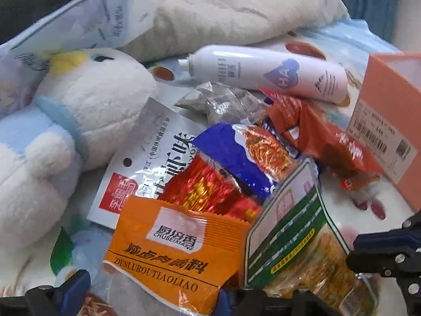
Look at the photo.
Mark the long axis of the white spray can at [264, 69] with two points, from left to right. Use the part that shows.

[178, 62] and [347, 88]

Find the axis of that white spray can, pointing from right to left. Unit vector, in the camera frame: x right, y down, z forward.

[-1.00, -0.08, -0.01]

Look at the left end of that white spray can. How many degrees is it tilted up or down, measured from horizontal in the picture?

up by 9°

